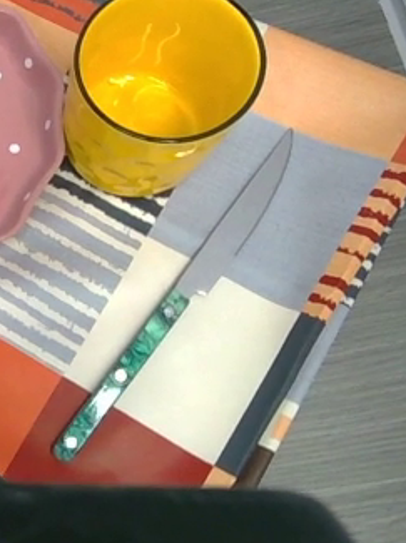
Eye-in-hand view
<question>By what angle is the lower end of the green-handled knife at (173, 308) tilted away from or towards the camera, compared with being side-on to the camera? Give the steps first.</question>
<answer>Ends: lower (57, 457); upper (304, 137)
Axis, upper to lower (right, down, forward): (-0.52, 0.76, -0.39)
Result: towards by 21°</answer>
